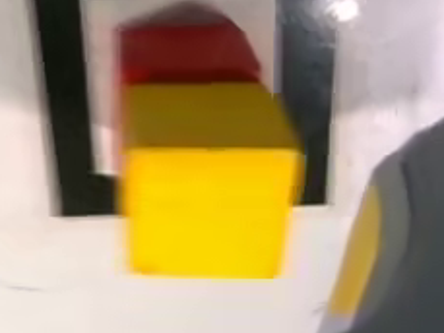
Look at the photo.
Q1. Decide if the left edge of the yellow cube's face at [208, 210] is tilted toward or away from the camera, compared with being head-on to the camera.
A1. Toward

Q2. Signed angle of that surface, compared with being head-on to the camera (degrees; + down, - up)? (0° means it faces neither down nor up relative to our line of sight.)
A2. 33

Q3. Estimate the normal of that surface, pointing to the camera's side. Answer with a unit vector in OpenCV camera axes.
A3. x=0.15, y=0.49, z=-0.86

